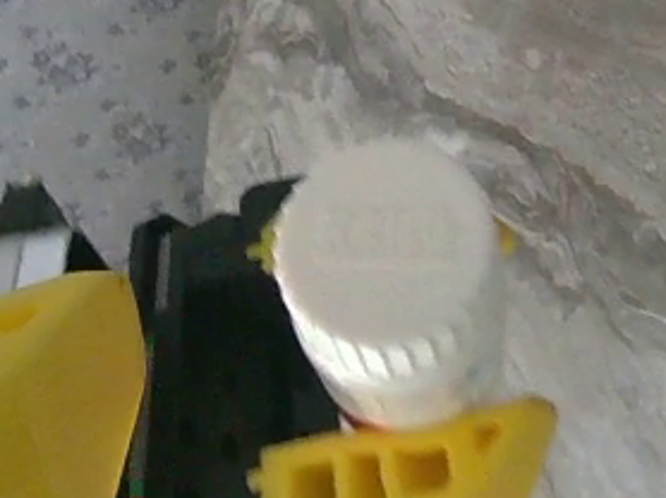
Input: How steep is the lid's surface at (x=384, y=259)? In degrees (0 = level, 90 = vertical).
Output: 55°
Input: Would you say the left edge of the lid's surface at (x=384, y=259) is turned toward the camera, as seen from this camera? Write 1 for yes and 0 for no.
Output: 0
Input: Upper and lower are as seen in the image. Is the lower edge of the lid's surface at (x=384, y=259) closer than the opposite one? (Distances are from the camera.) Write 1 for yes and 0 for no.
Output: 1
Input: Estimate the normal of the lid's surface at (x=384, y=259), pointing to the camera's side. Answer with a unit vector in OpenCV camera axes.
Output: [-0.18, -0.37, -0.91]
